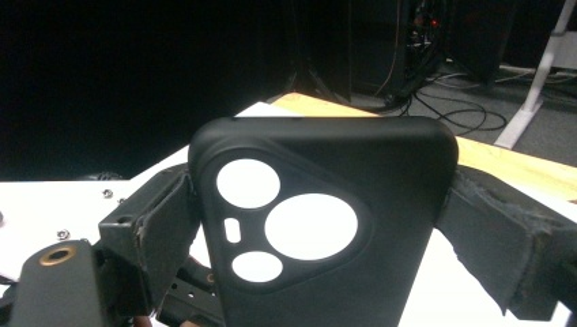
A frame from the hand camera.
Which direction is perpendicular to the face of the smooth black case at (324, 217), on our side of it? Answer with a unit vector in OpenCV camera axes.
x=0.02, y=0.41, z=-0.91
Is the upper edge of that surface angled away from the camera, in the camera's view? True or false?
False
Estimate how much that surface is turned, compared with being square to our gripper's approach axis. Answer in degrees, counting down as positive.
6
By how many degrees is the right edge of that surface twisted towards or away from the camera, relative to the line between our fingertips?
Away by 1 degree
